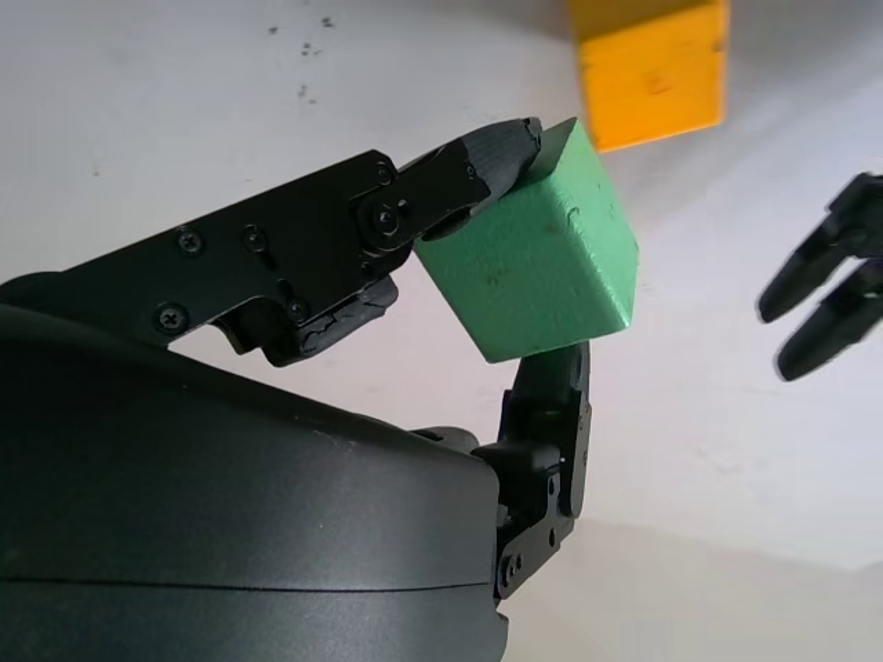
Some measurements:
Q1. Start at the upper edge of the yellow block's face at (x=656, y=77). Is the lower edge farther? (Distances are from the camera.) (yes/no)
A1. yes

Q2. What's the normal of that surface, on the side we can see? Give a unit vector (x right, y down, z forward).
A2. [-0.11, 0.74, -0.66]

